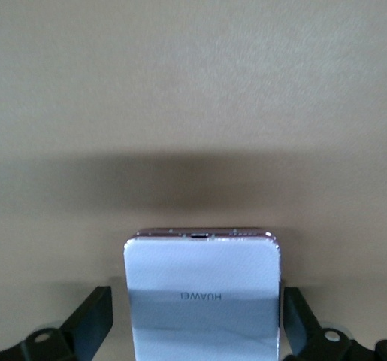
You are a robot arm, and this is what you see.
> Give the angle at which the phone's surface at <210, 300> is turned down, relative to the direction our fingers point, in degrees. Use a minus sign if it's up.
5
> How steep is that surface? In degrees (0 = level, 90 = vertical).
2°
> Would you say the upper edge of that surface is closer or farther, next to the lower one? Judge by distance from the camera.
closer
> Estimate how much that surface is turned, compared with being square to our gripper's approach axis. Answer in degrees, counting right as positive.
-3
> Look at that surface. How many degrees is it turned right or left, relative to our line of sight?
5° left
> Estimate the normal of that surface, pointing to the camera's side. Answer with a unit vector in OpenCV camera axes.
[-0.13, 0.16, -0.98]
